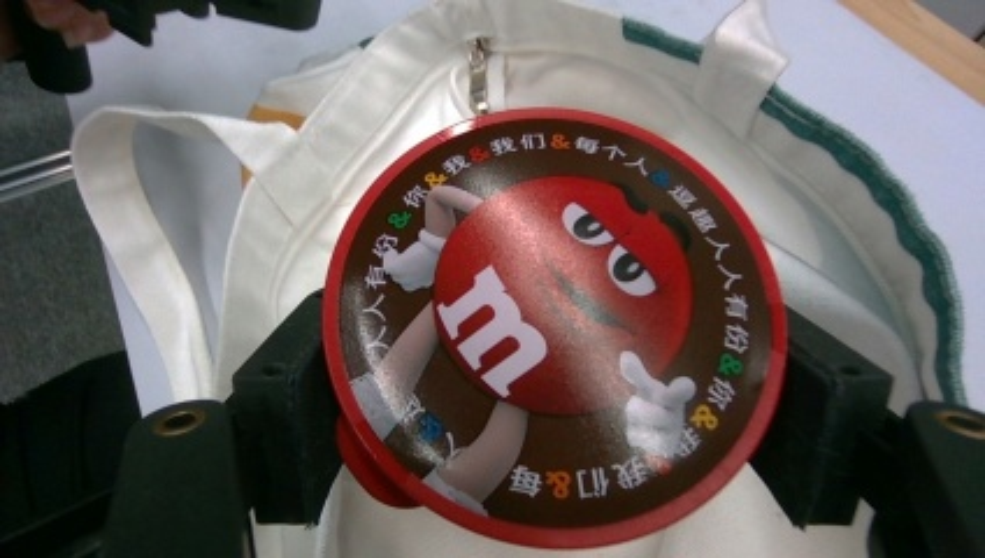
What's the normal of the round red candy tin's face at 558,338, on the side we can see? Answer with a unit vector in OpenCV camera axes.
(0.00, -0.34, -0.94)
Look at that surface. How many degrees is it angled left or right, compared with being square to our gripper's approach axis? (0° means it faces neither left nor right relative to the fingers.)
0 degrees
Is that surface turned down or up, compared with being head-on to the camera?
Up
